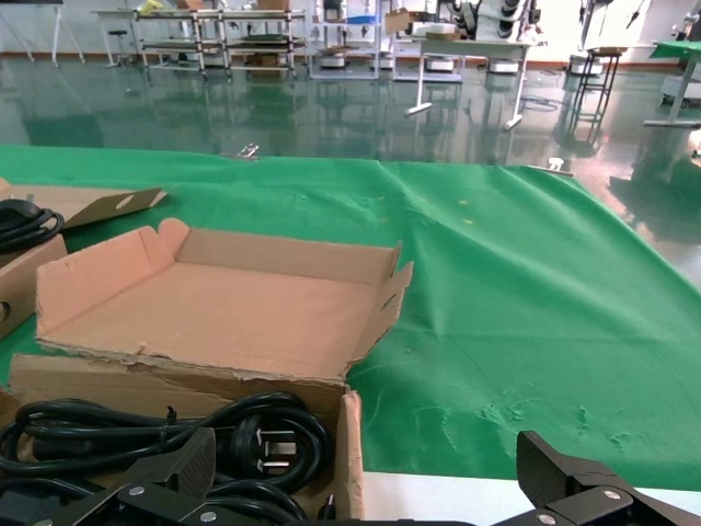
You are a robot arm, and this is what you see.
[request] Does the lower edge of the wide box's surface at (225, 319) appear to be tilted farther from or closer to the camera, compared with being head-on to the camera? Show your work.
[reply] Normal (right, down, forward): x=0.05, y=-0.93, z=-0.36
Result: closer
